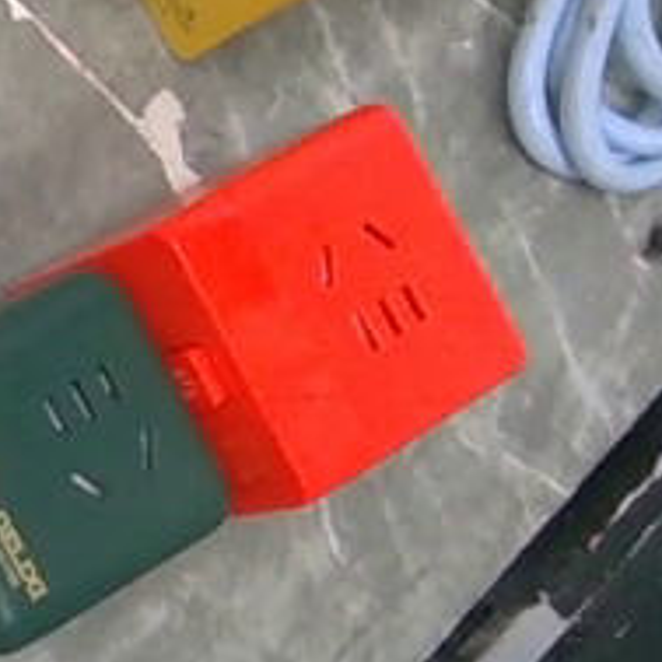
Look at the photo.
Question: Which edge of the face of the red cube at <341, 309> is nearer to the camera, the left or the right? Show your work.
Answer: Normal (right, down, forward): [0.65, -0.19, -0.74]
Result: the left edge

